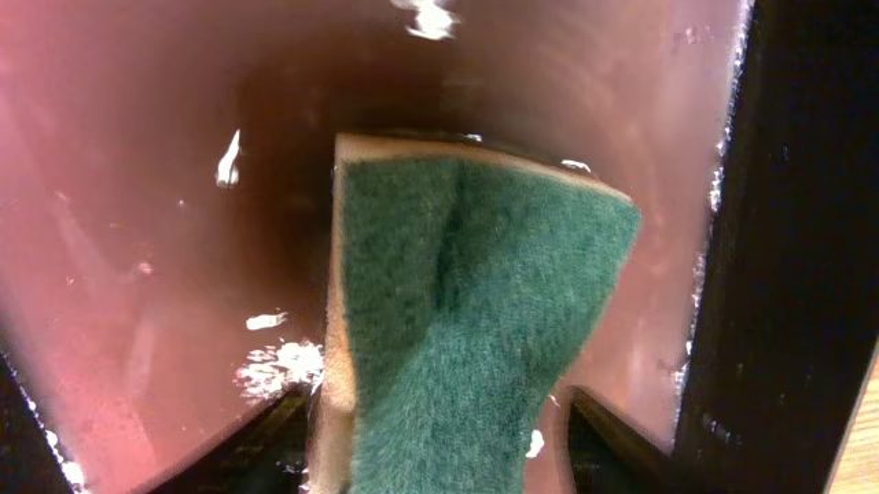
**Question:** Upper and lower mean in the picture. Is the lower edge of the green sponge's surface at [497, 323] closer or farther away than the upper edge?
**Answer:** Farther away

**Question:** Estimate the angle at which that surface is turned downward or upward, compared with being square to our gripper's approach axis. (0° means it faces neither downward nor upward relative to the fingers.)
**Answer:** Up by 11 deg

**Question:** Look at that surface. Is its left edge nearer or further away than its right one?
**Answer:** Nearer

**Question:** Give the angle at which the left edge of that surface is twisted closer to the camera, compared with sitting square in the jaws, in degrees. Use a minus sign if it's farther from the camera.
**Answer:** 8

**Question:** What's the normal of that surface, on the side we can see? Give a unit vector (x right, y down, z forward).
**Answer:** (0.13, 0.23, -0.96)

